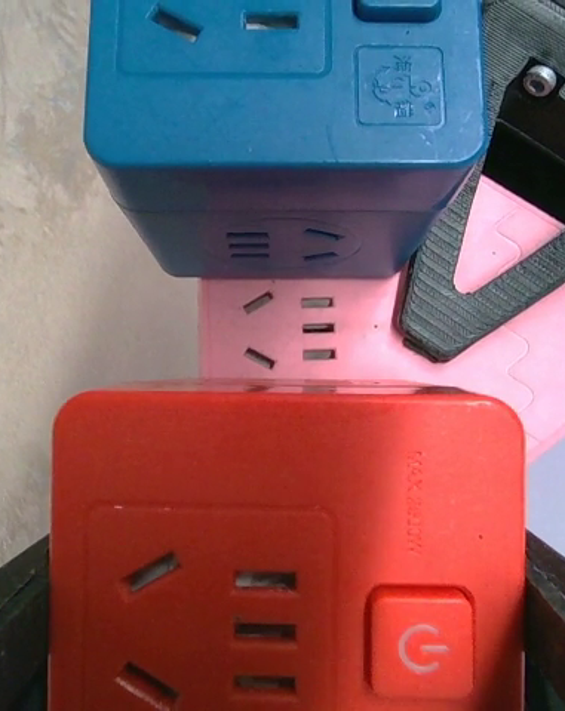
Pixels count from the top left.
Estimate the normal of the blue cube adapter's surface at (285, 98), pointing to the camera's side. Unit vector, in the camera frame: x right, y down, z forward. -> (0.00, -0.08, -1.00)
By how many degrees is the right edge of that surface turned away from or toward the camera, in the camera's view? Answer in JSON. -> {"direction": "none", "degrees": 0}
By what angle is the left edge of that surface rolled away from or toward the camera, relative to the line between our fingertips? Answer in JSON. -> {"direction": "none", "degrees": 0}
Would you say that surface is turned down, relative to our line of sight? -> no
